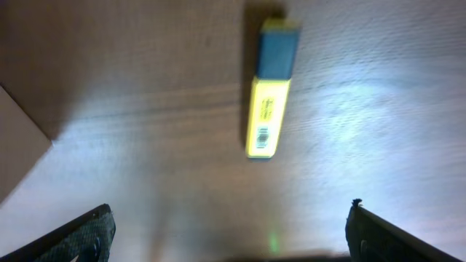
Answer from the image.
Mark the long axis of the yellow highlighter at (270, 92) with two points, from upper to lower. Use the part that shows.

(281, 19) and (260, 159)

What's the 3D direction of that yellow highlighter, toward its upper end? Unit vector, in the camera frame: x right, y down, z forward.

(0.02, -0.74, -0.67)

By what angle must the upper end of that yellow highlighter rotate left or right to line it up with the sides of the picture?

Turn it 9° left.

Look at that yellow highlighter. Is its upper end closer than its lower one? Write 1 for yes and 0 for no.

1

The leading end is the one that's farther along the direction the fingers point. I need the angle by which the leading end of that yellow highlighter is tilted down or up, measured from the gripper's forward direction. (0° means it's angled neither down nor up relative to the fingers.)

73° down.

